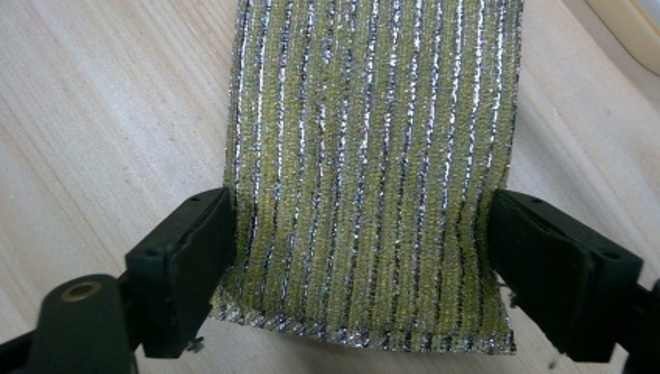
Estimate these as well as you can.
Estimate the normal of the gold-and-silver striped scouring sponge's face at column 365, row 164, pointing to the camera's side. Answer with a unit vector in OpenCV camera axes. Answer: x=-0.04, y=-0.04, z=-1.00
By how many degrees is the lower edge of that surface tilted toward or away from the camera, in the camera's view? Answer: 6 degrees toward
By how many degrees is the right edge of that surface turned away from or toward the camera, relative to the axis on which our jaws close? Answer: 3 degrees toward
